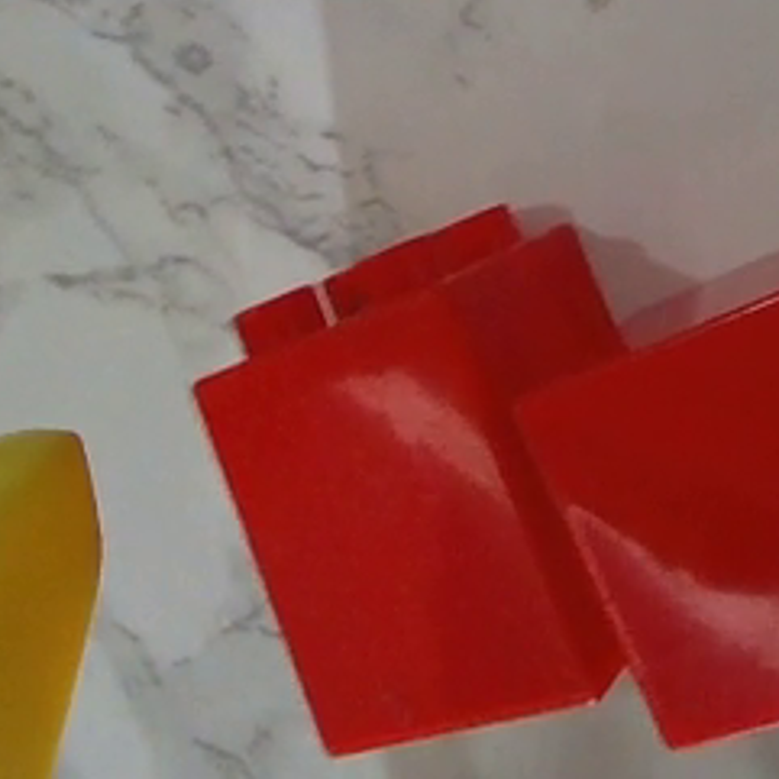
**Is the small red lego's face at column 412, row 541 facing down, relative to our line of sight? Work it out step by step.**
Normal (right, down, forward): (-0.52, 0.28, -0.80)
Result: yes

